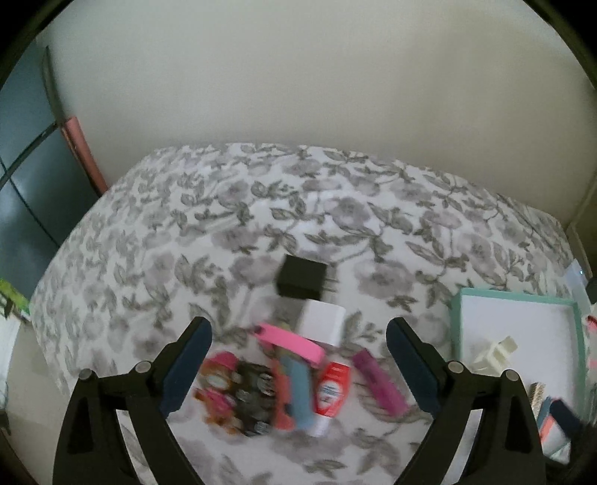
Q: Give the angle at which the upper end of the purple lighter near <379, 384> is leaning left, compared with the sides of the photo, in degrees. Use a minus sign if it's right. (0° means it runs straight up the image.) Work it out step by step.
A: Ends: upper <358, 352>; lower <400, 415>
Result: 34
